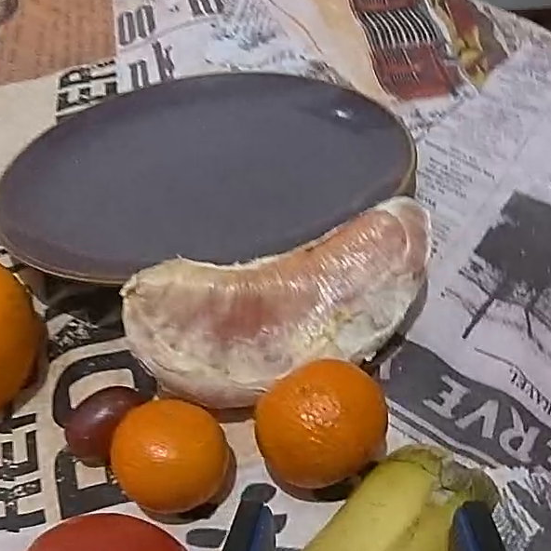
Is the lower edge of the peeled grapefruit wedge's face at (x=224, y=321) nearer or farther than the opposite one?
Nearer
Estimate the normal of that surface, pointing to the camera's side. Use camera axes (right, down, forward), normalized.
x=0.13, y=-0.24, z=-0.96
